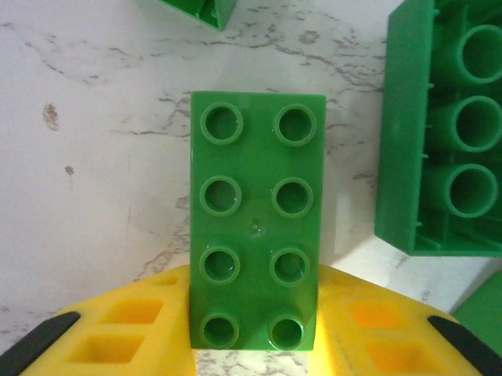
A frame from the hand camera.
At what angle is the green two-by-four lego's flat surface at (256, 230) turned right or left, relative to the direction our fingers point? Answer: 1 deg right
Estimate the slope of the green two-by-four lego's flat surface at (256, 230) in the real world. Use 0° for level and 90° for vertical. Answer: 3 deg
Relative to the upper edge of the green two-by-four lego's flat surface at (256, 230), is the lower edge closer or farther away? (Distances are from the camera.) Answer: farther away
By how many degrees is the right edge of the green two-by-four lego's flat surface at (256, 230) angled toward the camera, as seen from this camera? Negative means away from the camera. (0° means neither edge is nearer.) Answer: -1
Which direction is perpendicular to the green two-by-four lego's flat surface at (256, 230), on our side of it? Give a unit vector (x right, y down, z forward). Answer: x=0.01, y=0.13, z=-0.99
